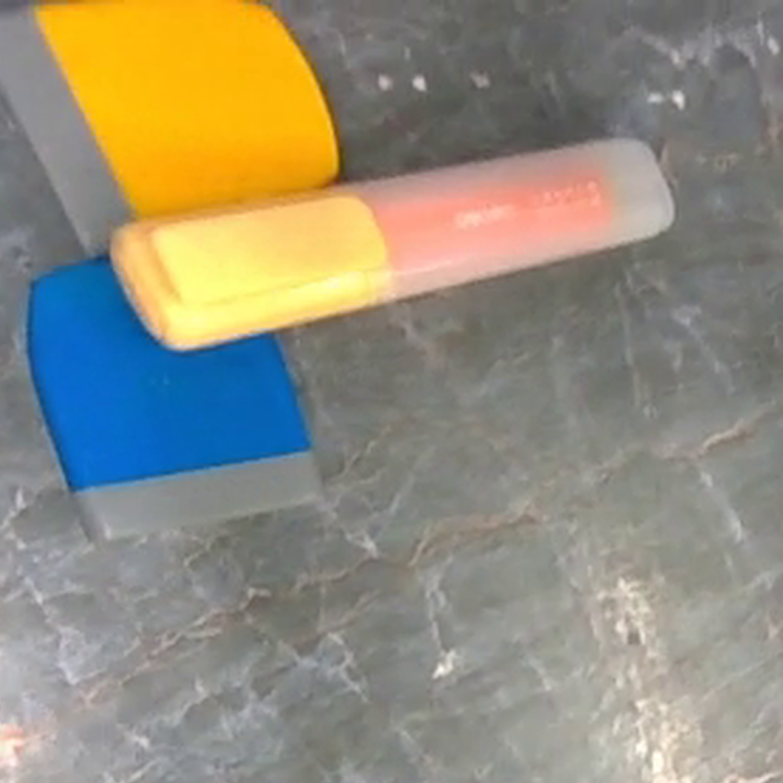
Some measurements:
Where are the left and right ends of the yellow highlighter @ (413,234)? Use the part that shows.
(127,297) and (667,178)
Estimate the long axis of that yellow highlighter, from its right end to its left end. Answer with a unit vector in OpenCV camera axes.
(-0.86, 0.32, -0.39)
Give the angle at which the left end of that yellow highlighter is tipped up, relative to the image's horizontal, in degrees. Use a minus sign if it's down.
-13
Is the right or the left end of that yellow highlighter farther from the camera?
The right end
